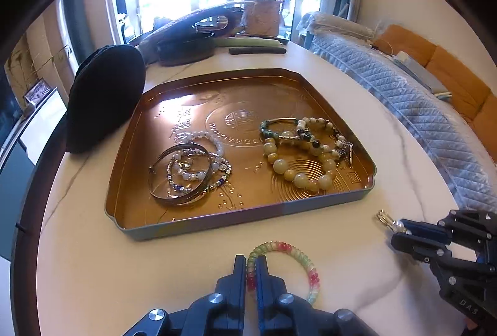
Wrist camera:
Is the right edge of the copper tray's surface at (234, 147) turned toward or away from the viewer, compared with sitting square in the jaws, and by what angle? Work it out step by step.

Normal (right, down, forward): (0.03, -0.65, -0.76)
Line between the fingertips: (1.00, 0.01, 0.01)
Result: away from the viewer by 1 degree

